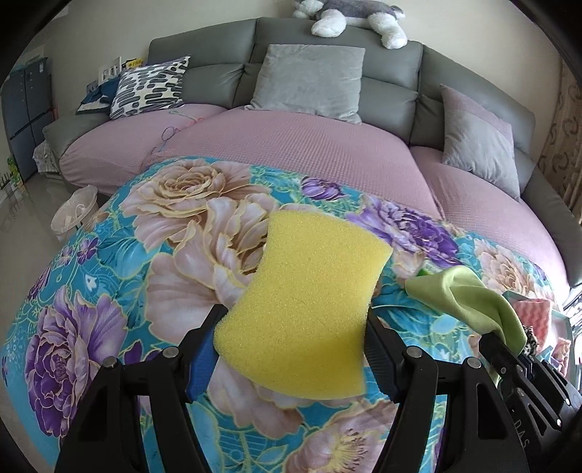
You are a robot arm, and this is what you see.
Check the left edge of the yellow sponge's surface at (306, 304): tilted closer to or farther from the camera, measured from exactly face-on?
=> Closer to the camera.
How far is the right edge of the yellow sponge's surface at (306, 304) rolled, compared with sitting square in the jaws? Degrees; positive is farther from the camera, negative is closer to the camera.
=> 4
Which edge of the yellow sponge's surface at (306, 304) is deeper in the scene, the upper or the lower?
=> The upper edge.
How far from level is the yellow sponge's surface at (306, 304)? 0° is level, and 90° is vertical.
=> 11°.
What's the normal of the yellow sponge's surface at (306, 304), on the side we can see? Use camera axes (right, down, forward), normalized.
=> [0.09, -0.53, -0.85]
